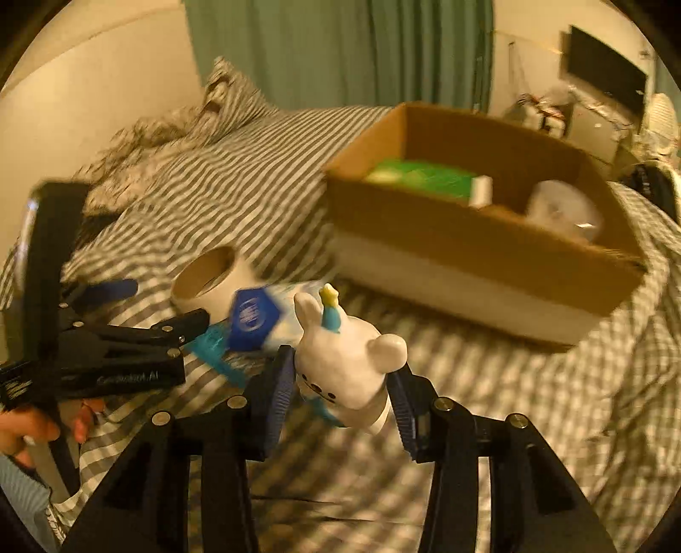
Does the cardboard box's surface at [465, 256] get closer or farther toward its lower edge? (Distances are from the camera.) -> Farther
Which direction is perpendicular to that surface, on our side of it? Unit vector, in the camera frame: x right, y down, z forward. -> [-0.44, 0.71, -0.55]
